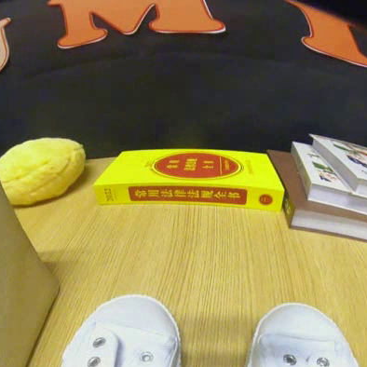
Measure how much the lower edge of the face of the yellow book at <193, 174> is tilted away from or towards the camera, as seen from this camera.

Towards by 66°.

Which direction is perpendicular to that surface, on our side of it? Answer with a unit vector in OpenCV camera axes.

(-0.05, -0.90, -0.43)

